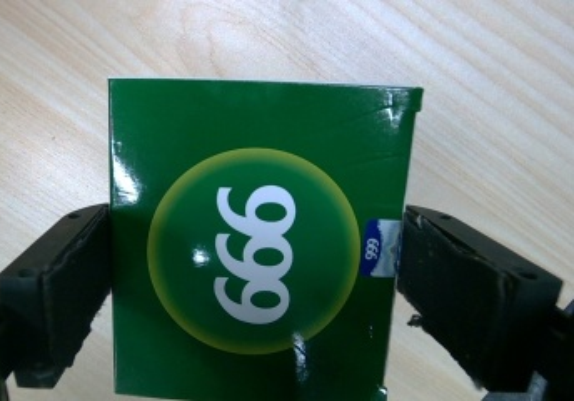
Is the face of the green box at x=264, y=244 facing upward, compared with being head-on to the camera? no
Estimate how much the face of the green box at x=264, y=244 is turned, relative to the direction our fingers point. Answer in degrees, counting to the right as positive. -4
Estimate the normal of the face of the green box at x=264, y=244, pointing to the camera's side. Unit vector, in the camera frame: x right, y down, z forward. x=0.12, y=0.18, z=-0.98
